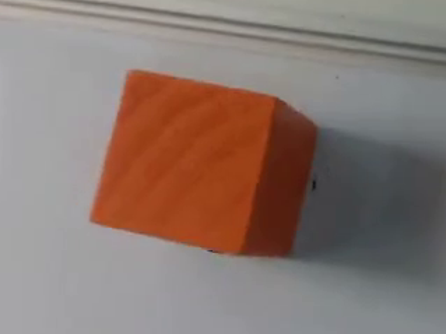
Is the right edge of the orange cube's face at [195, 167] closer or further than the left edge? Closer
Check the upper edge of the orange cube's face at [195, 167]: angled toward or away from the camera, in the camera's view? Away
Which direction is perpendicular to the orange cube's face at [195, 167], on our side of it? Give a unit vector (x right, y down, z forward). [-0.35, -0.16, -0.92]
